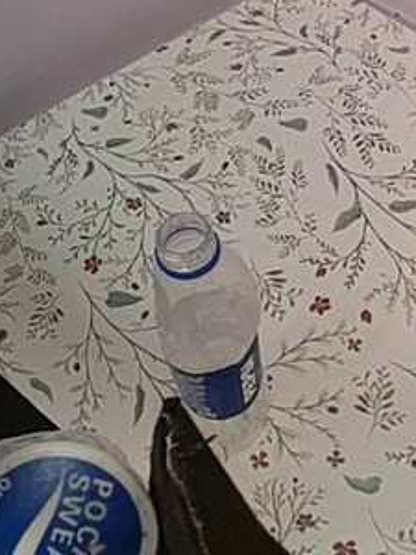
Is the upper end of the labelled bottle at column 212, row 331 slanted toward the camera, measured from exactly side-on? yes
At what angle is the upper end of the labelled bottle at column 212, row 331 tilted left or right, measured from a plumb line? left by 2°
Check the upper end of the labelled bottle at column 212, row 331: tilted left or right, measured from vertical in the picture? left
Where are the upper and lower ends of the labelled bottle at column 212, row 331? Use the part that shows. column 178, row 214 and column 243, row 448
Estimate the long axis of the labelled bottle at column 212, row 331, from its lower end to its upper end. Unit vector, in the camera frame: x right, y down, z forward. [-0.17, -0.62, -0.76]
